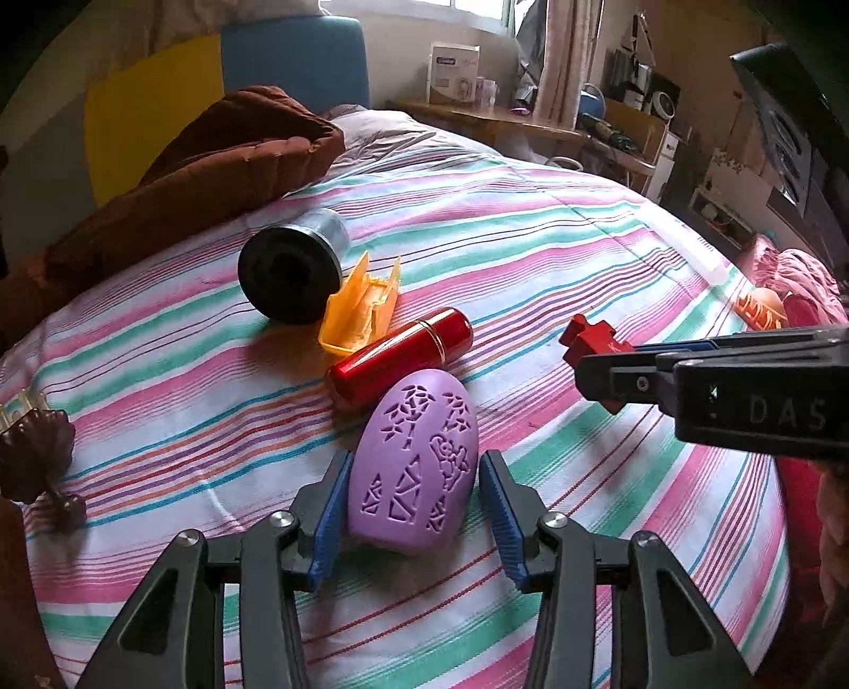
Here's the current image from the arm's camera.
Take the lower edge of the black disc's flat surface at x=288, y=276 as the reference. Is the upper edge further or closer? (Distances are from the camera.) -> closer
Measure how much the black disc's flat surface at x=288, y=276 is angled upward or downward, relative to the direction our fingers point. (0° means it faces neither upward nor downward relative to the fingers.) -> down by 23 degrees
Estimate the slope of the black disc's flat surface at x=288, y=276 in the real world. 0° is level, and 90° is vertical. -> 76 degrees
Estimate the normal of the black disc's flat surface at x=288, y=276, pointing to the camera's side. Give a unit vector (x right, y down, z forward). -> [-0.04, 0.55, -0.83]
